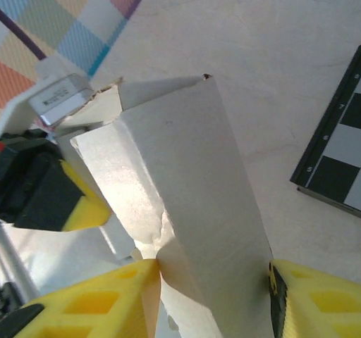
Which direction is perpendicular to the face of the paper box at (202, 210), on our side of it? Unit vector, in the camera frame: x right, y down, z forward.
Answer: [0.51, 0.02, -0.86]
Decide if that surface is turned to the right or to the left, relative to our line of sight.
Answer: to the right
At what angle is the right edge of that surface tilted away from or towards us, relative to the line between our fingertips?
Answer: 37 deg away from us
